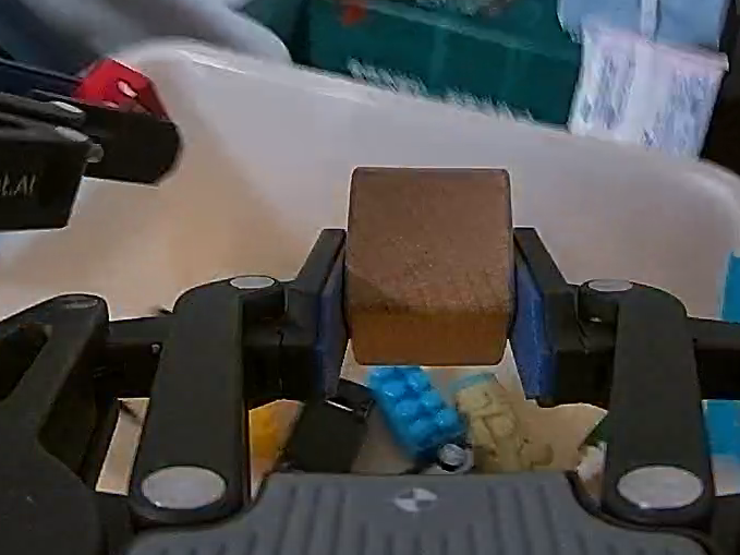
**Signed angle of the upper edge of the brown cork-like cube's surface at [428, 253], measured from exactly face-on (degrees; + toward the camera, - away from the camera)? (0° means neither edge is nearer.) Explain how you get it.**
Normal (right, down, forward): (-0.05, -0.45, -0.89)
Result: -28

